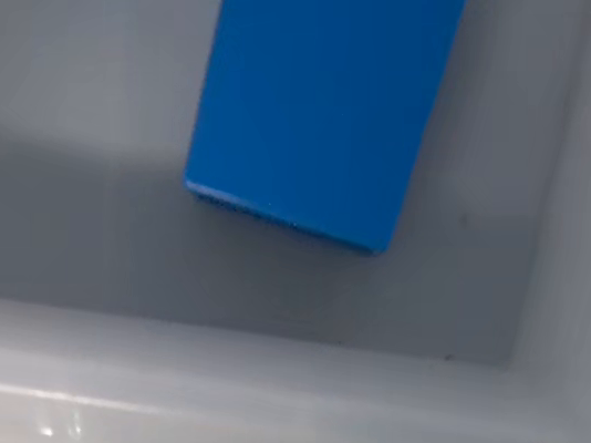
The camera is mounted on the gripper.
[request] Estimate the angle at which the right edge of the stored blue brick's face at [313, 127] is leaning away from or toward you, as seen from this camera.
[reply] Away by 1 degree.
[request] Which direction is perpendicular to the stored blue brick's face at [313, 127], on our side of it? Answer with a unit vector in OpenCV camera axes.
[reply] [0.01, -0.03, -1.00]
